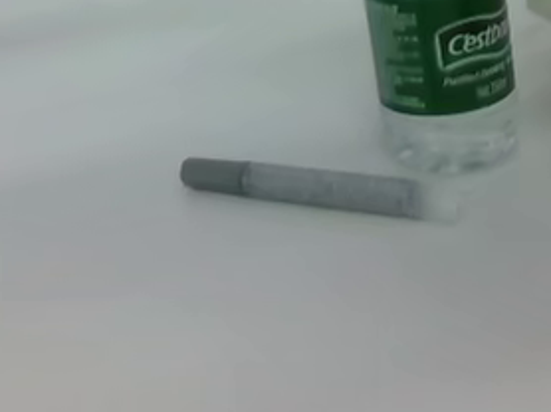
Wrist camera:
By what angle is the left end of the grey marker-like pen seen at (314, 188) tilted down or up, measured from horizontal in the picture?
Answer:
up by 7°
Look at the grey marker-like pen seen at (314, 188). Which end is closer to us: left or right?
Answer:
right
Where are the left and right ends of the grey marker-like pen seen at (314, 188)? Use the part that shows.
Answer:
(181, 172) and (448, 205)
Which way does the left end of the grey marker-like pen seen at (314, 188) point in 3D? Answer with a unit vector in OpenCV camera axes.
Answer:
(-0.85, -0.11, 0.51)
